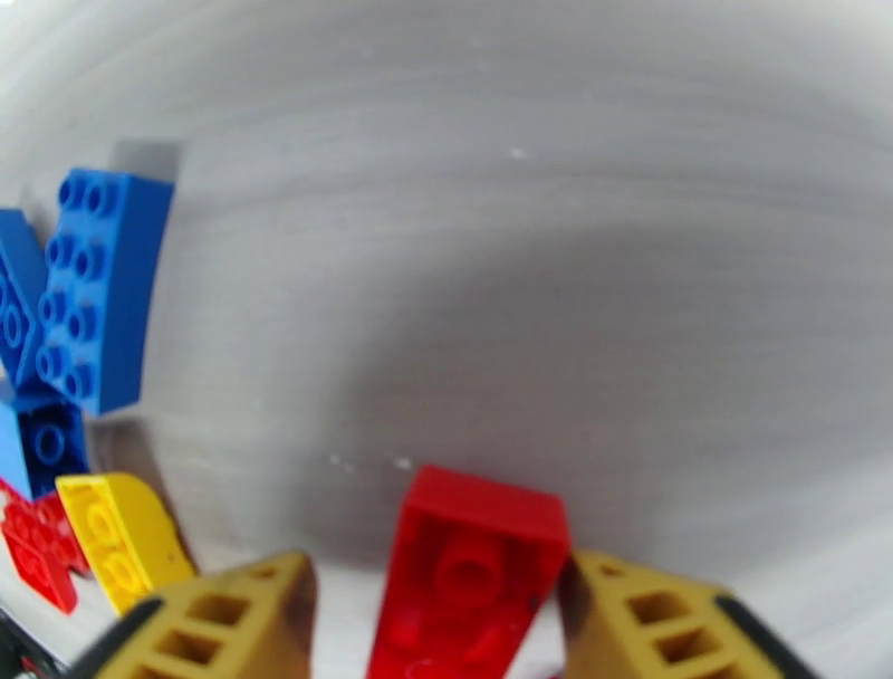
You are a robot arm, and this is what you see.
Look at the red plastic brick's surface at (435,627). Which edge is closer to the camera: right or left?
right
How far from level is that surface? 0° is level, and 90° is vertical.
1°
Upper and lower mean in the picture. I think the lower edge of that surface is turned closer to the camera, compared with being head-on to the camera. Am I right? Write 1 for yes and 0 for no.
0
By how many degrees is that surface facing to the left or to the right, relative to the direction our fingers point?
left by 9°
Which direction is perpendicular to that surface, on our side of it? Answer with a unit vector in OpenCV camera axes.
(-0.13, 0.11, -0.99)
